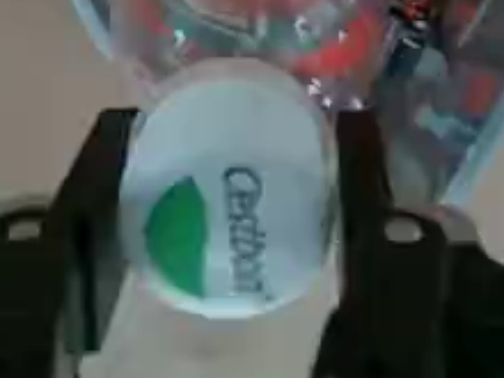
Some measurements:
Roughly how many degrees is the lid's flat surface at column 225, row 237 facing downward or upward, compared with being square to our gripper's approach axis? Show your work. Normal (right, down, forward): (0.05, 0.54, -0.84)
Fingers: (0.05, -0.46, 0.89)
Result: 5° downward
